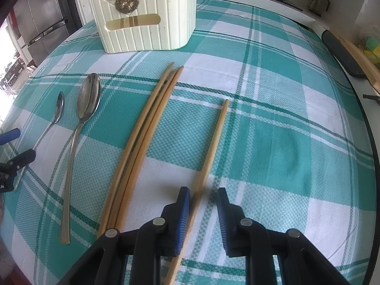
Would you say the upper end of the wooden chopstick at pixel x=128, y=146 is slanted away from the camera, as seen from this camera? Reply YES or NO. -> YES
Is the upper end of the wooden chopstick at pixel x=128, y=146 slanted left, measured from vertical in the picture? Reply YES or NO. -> NO
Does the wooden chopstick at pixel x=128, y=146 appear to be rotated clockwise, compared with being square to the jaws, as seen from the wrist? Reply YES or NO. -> YES
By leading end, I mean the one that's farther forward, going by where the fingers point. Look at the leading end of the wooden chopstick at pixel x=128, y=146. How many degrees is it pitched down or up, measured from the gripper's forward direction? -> 51 degrees up.
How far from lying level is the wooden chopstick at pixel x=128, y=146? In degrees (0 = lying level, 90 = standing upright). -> 1 degree.
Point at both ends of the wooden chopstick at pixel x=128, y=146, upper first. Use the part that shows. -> x=173, y=62 and x=100, y=237
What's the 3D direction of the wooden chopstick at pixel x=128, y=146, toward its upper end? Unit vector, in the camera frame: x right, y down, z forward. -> x=0.26, y=-0.87, z=0.42
